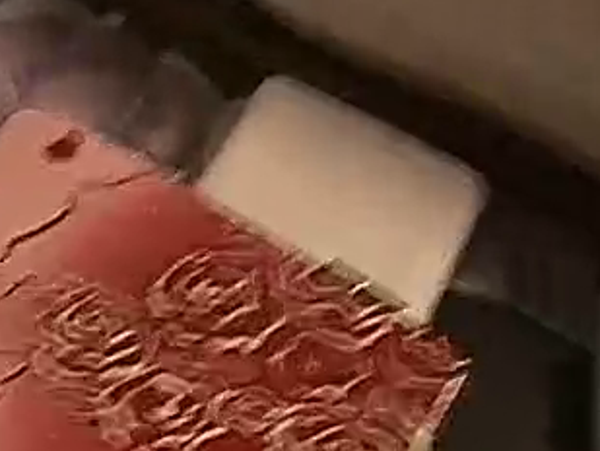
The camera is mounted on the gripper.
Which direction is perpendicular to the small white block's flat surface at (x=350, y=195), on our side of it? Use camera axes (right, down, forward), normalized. x=0.13, y=-0.52, z=-0.85
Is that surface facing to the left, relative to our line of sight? No
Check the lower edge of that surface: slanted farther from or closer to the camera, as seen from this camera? Closer
